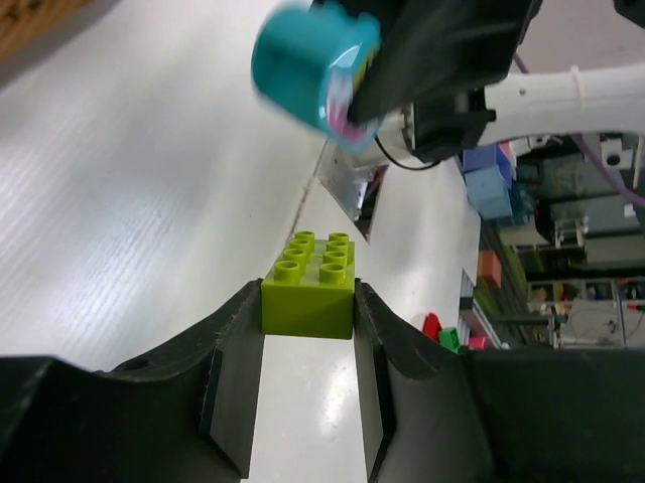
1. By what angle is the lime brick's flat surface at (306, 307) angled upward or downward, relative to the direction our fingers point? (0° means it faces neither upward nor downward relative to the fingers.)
38° upward
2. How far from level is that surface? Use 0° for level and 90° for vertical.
61°
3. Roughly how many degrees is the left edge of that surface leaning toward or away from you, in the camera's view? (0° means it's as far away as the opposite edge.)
7° away from me
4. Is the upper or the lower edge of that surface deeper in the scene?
The lower edge
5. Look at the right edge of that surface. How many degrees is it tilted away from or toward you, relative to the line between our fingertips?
5° toward me
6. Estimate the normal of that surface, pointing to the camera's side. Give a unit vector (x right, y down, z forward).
(-0.08, 0.21, -0.98)
